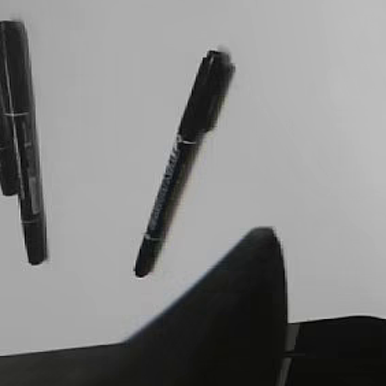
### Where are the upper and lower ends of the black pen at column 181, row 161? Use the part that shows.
column 221, row 52 and column 137, row 276

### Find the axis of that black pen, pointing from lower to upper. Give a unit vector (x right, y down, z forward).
(0.29, -0.82, -0.50)

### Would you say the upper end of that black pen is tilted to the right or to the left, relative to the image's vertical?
Right.

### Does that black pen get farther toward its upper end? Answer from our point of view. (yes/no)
No.

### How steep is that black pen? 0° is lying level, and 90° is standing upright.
1 degree.

